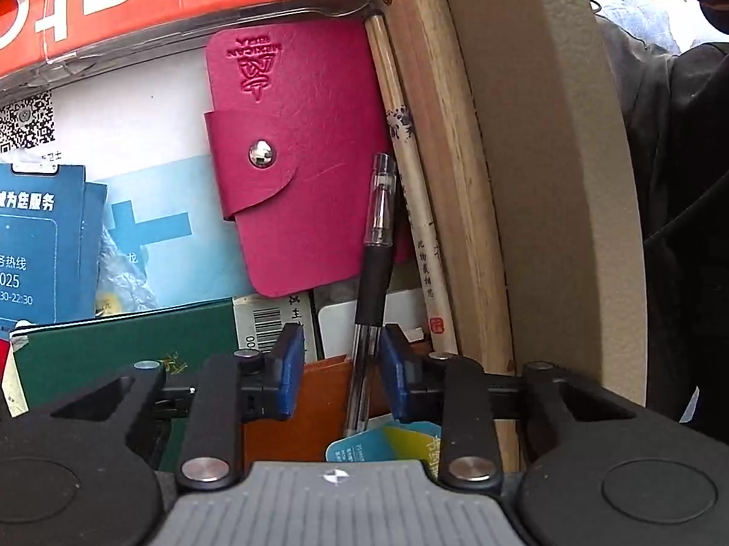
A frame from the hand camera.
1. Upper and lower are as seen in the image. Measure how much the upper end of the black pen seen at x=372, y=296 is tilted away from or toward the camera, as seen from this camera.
toward by 4 degrees
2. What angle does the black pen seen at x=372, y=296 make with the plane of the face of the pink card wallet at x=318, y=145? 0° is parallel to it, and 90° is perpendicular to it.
0 degrees
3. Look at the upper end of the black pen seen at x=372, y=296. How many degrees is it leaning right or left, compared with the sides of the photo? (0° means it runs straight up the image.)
right by 8 degrees
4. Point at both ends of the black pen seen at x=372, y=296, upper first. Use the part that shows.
x=390, y=153 and x=351, y=437
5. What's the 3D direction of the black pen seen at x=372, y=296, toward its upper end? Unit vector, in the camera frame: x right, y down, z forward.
(0.13, -0.99, -0.02)
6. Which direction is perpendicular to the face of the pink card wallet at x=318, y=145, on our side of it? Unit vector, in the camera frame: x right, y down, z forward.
(0.34, 0.07, -0.94)
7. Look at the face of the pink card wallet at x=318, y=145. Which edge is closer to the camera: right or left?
left
